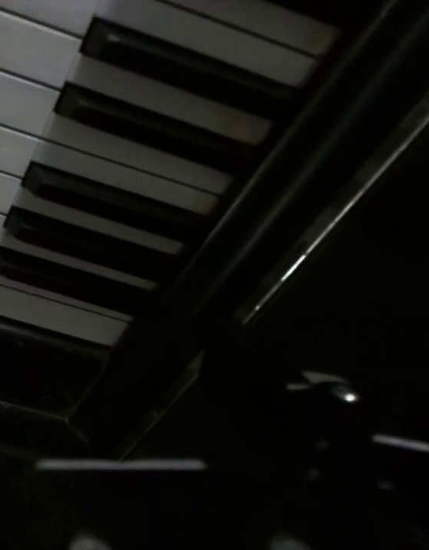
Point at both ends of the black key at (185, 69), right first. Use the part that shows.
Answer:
(291, 109) and (87, 33)
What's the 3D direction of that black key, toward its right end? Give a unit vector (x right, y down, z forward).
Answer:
x=0.79, y=0.28, z=0.55
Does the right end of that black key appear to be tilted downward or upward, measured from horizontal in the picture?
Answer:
Downward.
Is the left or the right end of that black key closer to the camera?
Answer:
The left end.
